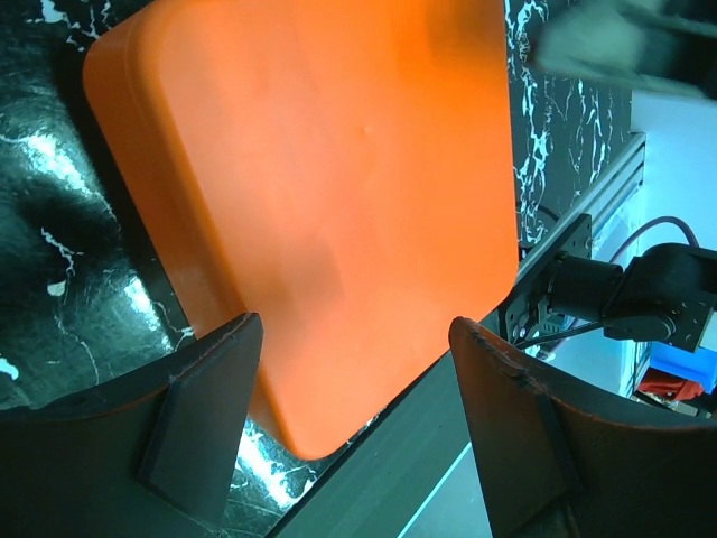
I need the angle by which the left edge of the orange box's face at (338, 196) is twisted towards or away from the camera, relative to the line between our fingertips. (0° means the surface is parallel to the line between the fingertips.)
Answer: towards by 41°
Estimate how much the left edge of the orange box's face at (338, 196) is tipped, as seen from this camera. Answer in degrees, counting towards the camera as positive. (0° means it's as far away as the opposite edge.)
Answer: 39
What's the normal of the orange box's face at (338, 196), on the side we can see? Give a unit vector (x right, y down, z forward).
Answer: (0.66, 0.21, -0.73)
